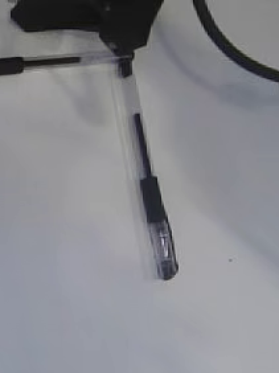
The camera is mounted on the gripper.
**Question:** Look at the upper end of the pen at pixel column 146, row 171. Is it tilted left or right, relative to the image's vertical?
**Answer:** Left

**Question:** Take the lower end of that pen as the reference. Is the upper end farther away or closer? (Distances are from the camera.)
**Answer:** Farther away

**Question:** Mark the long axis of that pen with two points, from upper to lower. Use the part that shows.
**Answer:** column 123, row 59 and column 169, row 279

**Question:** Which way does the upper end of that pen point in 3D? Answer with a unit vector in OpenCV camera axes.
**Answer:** (-0.21, -0.94, 0.28)

